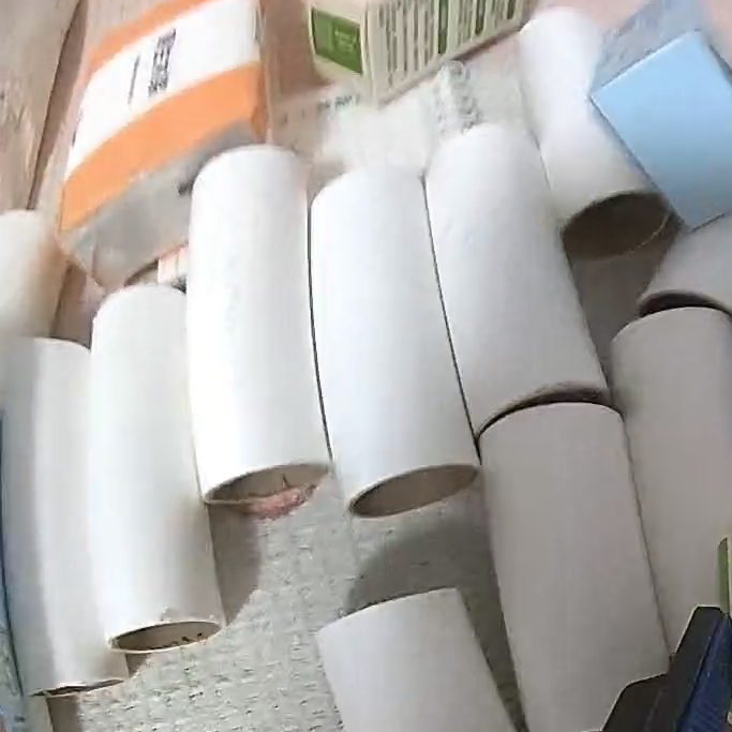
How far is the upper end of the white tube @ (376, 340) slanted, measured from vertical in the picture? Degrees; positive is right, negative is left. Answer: -7
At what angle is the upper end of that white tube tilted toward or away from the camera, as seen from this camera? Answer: 31° away from the camera
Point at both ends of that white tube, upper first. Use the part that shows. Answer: (364, 168) and (407, 510)
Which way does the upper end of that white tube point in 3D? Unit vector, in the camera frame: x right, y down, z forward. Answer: (-0.15, -0.88, 0.45)
